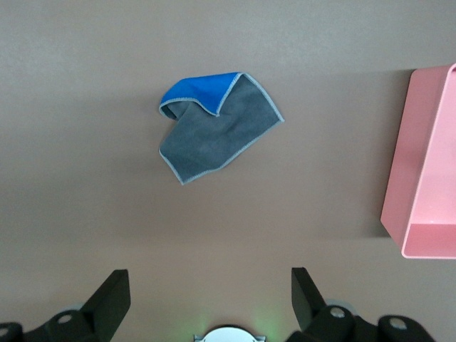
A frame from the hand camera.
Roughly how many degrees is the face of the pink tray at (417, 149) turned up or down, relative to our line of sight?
5 deg up
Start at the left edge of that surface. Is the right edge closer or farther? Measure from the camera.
closer
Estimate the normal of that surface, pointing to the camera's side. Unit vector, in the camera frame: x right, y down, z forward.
[-0.99, -0.03, 0.11]
